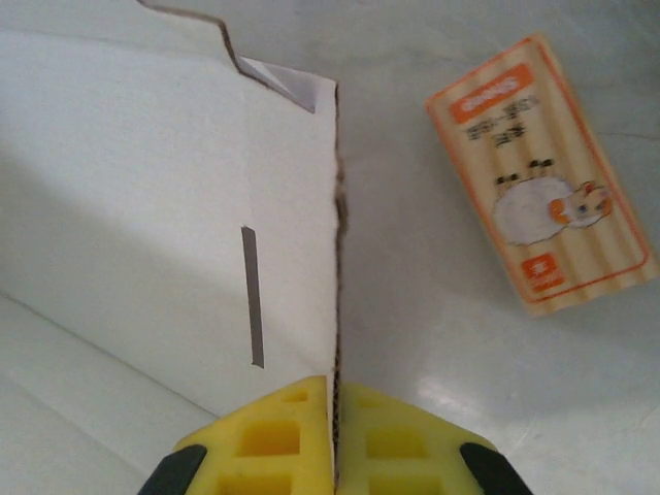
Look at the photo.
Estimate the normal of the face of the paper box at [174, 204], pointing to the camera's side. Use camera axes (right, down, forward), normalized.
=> [-0.40, 0.24, -0.88]
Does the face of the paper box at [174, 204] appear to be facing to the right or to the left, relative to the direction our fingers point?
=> left
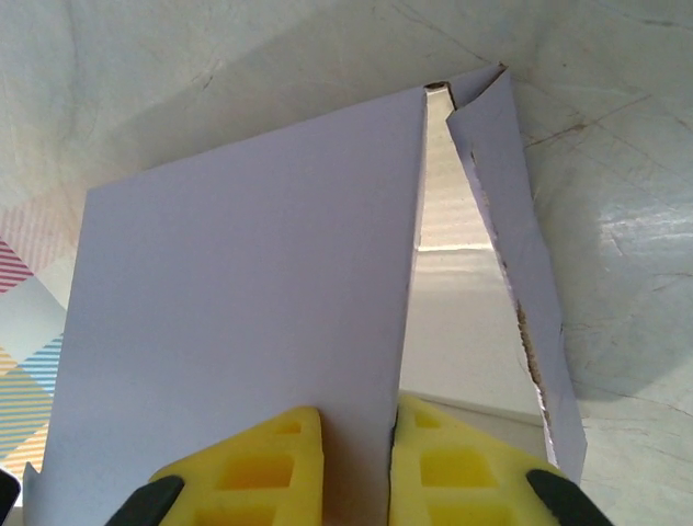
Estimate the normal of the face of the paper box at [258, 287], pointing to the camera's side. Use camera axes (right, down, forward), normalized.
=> [-0.64, -0.15, -0.75]
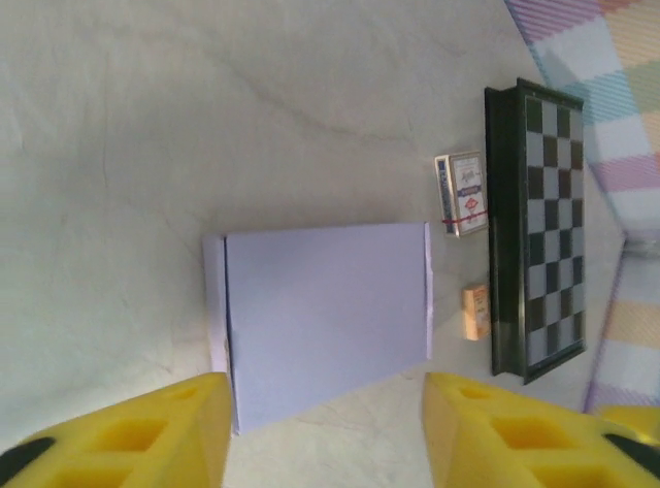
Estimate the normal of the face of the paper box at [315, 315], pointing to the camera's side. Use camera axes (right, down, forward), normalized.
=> [0.60, 0.02, -0.80]
